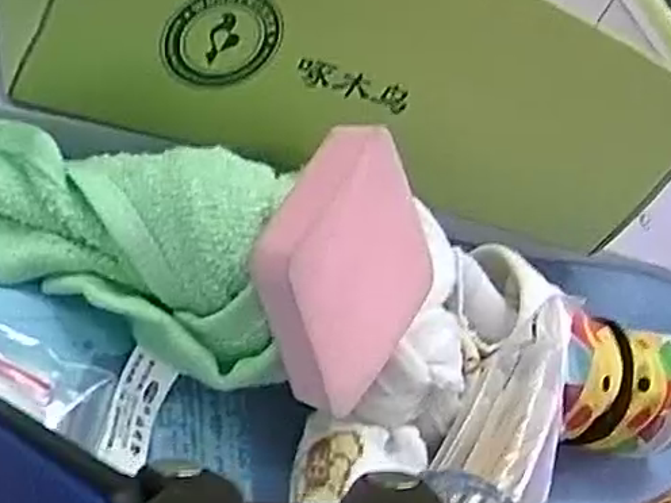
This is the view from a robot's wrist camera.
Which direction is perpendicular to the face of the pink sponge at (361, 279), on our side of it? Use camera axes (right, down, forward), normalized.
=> x=0.62, y=0.09, z=-0.78
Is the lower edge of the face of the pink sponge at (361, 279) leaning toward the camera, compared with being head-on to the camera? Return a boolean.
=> false
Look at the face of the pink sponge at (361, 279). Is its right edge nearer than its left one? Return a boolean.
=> false
